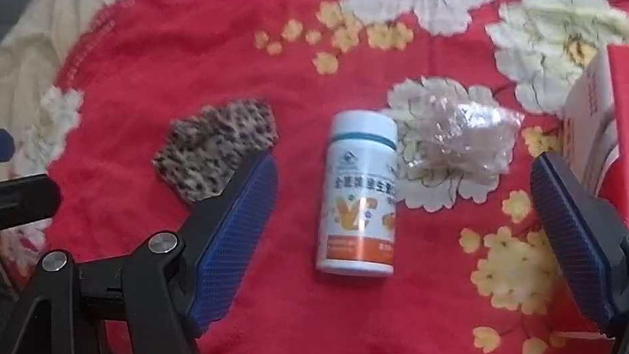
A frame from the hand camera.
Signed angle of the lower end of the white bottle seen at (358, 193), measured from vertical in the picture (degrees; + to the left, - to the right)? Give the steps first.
Ends: lower (351, 276); upper (366, 110)
Result: 5
